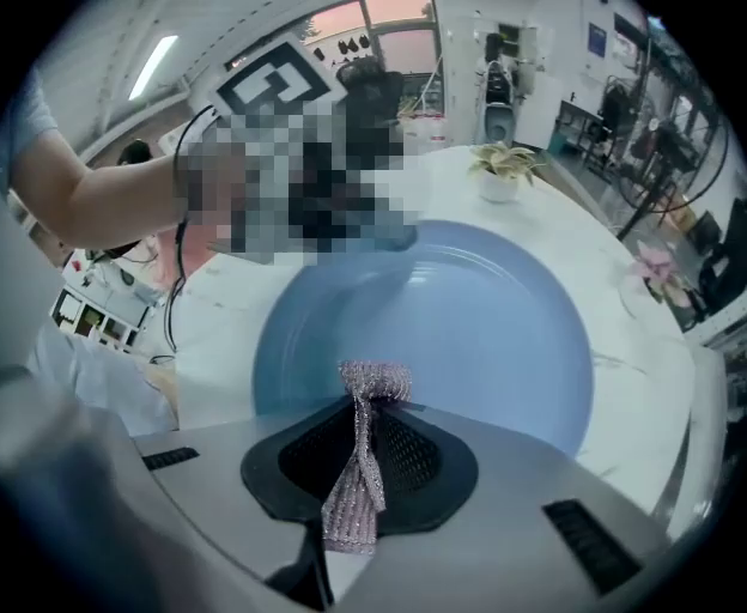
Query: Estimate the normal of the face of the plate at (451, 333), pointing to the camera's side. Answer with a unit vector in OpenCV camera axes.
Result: [-0.20, -0.45, -0.87]
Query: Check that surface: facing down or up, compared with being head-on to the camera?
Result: Up.
